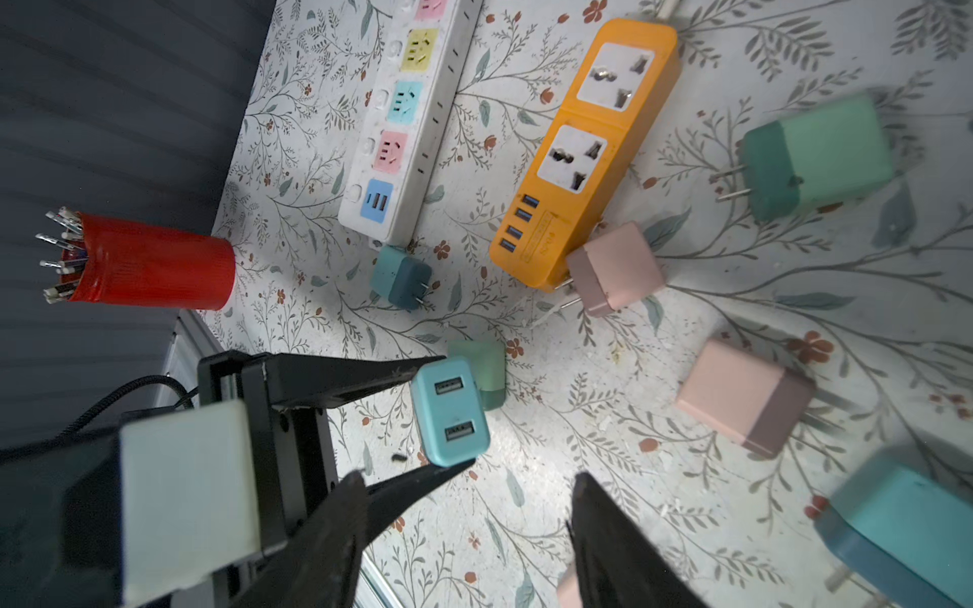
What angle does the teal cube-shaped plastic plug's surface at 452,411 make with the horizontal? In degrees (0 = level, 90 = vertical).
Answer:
47°
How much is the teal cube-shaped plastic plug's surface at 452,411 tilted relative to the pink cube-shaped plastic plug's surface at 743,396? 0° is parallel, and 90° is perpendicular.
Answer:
50°
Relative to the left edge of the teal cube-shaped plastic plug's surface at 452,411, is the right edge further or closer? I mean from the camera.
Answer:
further
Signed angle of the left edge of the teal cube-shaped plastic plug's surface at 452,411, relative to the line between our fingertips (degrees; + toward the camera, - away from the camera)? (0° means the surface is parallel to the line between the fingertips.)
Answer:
13
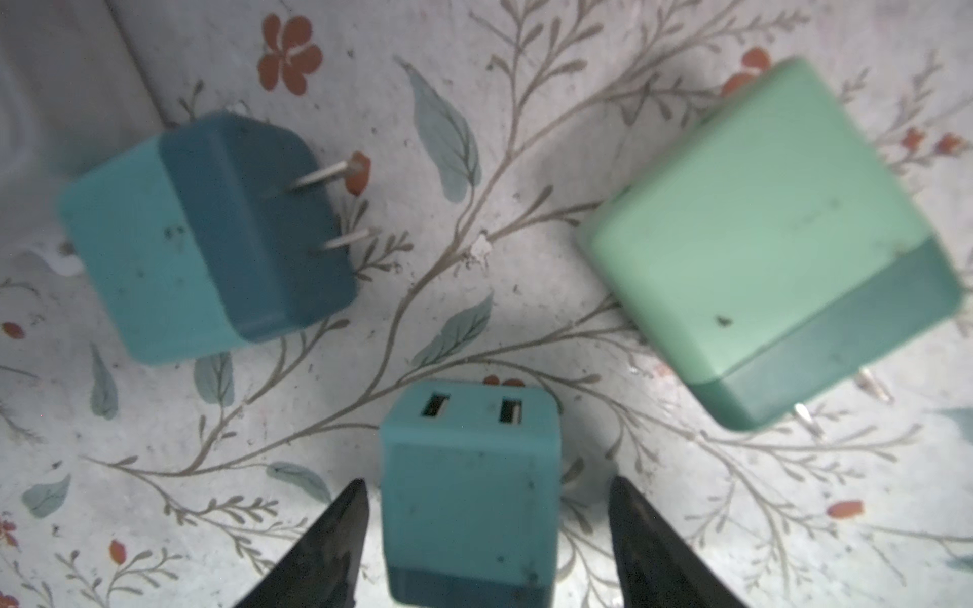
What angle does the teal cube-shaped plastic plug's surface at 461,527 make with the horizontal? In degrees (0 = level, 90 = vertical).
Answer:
5°
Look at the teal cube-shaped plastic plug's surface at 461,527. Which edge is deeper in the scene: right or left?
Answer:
left
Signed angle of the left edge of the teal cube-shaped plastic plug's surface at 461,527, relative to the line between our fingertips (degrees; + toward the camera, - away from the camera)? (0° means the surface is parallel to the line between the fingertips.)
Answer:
-8
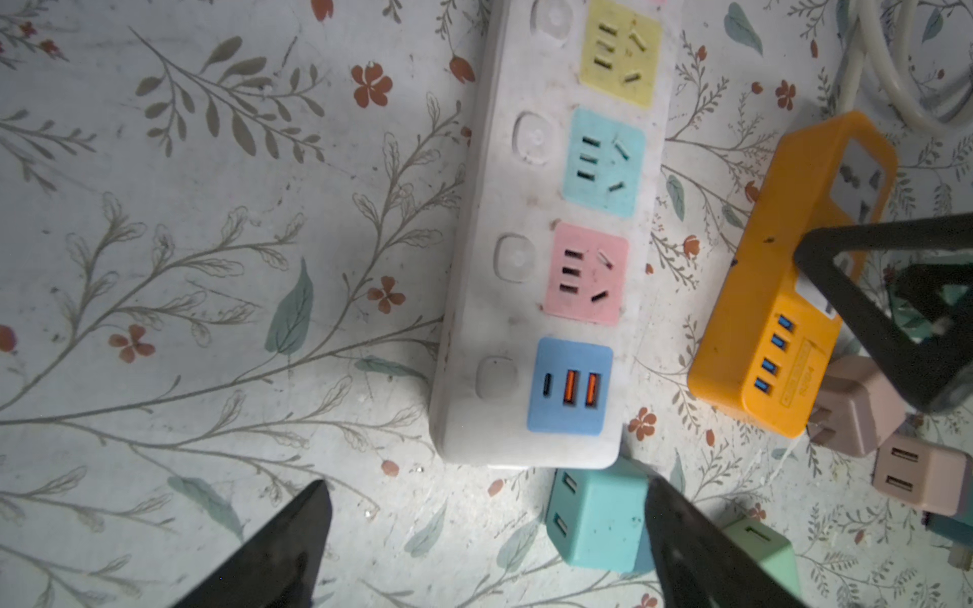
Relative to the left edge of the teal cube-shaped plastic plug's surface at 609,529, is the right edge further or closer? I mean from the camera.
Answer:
further
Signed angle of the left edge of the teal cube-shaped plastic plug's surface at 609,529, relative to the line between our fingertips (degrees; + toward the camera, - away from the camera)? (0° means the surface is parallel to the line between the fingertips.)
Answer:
12
